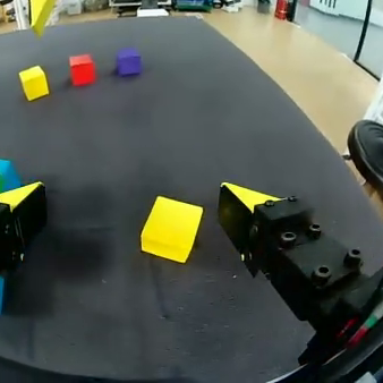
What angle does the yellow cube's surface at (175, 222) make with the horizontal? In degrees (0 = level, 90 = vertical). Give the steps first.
Normal (right, down, forward): [0.13, -0.53, -0.84]
Up: [0.12, -0.55, -0.82]
Result: 1°.

